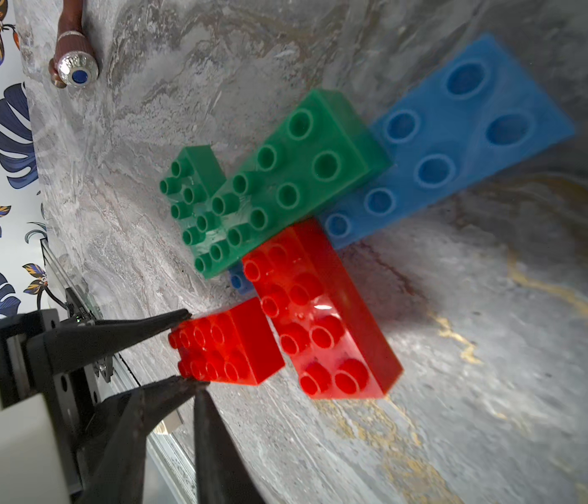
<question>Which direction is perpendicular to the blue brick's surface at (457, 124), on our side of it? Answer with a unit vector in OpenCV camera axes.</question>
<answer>(-0.49, 0.33, -0.81)</answer>
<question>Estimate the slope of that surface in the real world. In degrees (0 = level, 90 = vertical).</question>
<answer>5 degrees</answer>
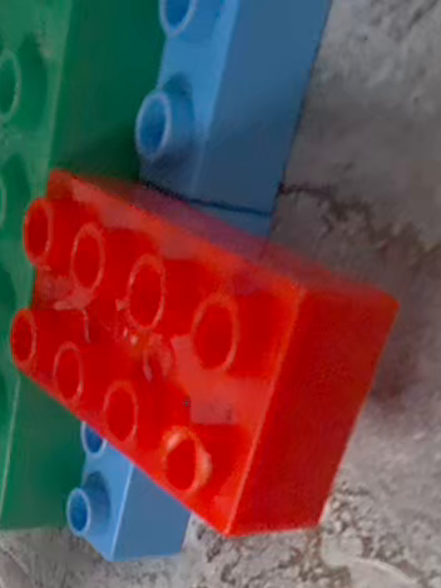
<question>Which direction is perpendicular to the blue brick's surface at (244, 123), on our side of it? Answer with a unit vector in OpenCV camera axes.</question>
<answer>(0.60, 0.28, -0.75)</answer>
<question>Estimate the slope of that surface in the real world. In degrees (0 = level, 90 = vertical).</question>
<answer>88 degrees</answer>
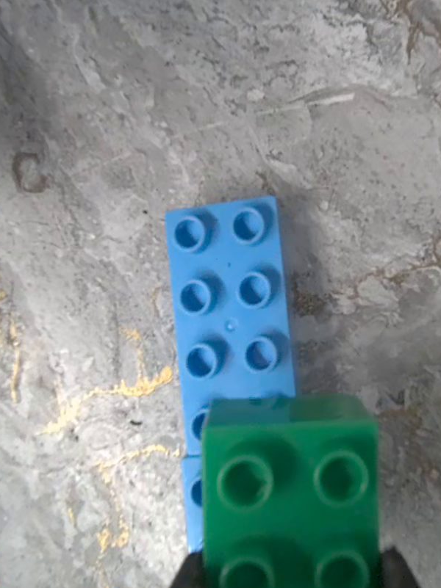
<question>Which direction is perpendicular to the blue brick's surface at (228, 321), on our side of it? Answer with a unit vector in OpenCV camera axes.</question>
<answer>(-0.17, -0.09, -0.98)</answer>
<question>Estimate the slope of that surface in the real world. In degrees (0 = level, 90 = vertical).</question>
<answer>4 degrees</answer>
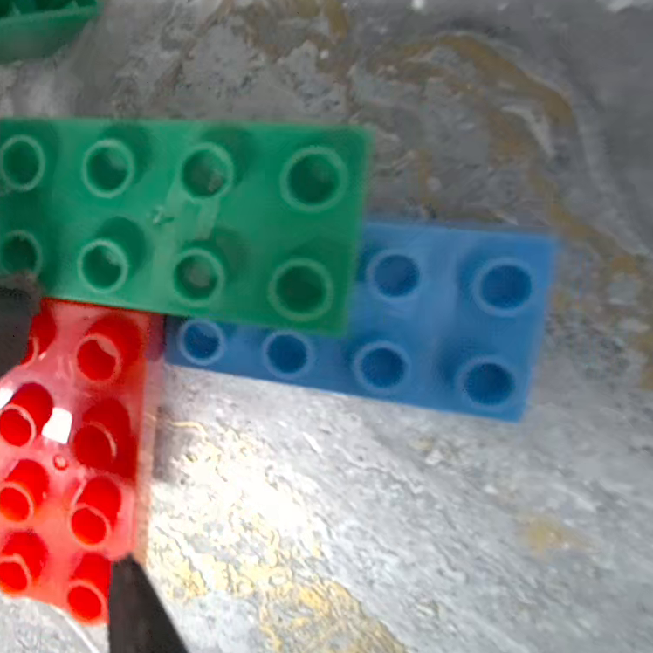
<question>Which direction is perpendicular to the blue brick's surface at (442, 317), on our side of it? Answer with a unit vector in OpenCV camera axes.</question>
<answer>(0.12, 0.23, -0.97)</answer>
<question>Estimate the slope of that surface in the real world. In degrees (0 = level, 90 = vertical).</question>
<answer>3 degrees</answer>
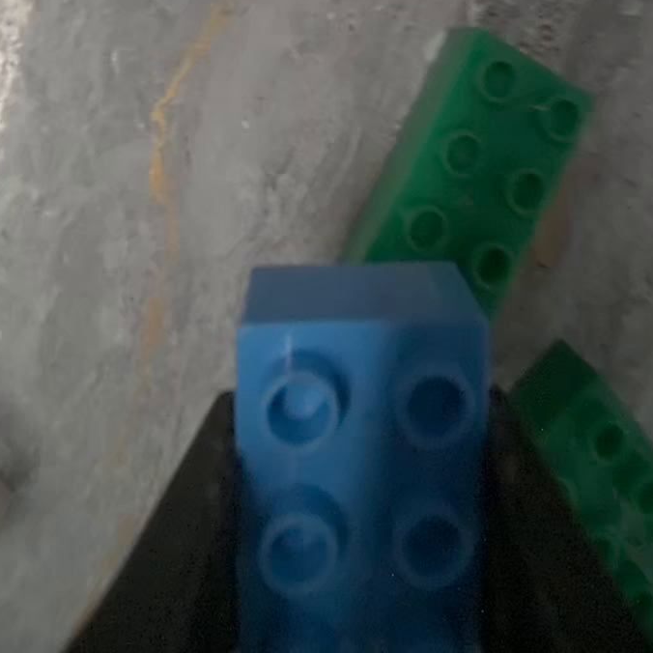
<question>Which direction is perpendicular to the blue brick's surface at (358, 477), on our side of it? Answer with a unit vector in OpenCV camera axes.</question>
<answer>(0.05, 0.33, -0.94)</answer>
